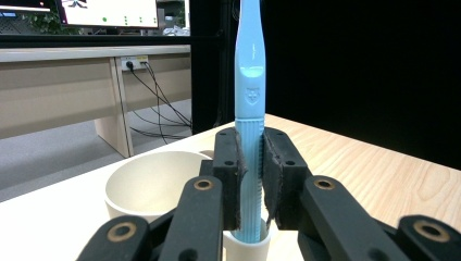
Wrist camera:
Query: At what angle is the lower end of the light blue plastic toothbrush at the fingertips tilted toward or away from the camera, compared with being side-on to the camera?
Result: 11 deg away from the camera.
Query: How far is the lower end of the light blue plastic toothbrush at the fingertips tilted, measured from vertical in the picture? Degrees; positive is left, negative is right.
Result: -1
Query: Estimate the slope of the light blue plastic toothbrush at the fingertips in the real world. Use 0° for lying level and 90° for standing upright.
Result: 77 deg.
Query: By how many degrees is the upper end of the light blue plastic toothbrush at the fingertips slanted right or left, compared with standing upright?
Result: 5 deg left.
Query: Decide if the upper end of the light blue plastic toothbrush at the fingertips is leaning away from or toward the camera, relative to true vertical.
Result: Away from the camera.
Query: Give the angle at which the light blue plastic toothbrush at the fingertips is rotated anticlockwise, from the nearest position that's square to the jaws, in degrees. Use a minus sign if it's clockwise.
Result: 2
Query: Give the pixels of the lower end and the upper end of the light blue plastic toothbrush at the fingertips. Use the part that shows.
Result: (252, 243) and (249, 0)
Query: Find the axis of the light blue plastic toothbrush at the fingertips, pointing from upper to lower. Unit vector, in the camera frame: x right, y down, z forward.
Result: x=0.03, y=0.98, z=0.18
